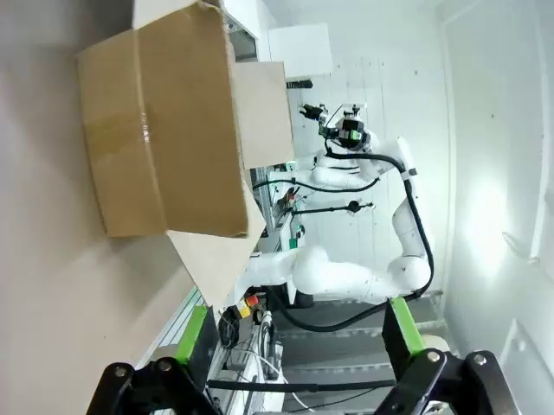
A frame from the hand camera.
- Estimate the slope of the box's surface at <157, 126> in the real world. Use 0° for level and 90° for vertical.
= 85°
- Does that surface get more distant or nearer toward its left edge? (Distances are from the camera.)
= more distant
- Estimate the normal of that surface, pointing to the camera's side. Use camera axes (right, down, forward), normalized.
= x=-0.25, y=0.30, z=-0.92
